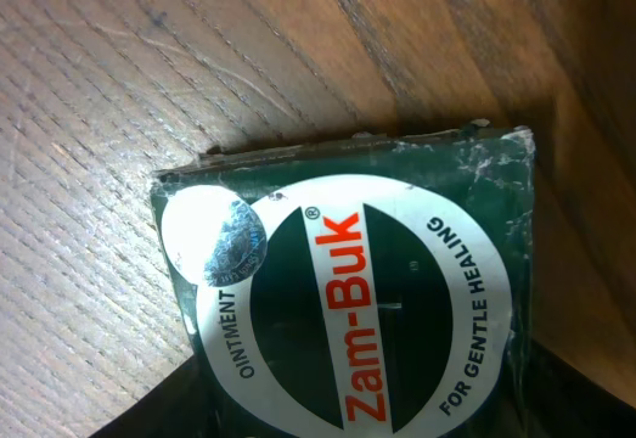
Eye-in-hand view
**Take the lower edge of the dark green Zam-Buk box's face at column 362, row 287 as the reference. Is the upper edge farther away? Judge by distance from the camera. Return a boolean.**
false

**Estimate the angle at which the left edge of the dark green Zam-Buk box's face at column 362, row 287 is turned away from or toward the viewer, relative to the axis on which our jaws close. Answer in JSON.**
{"direction": "away", "degrees": 1}

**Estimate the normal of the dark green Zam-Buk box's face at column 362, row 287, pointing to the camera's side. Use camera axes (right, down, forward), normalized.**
[-0.11, 0.26, -0.96]

